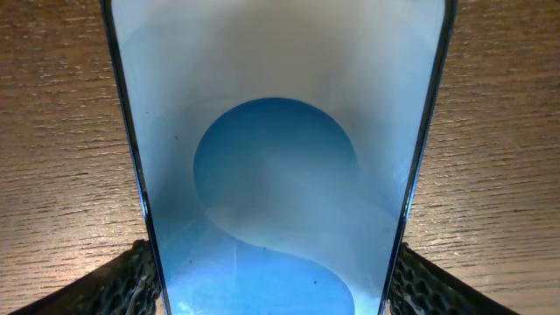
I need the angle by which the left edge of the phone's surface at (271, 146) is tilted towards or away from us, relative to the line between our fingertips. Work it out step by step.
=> Normal (right, down, forward): (0.01, 0.36, -0.93)
Line between the fingertips: (1.00, 0.01, 0.00)
Result: towards us by 1°
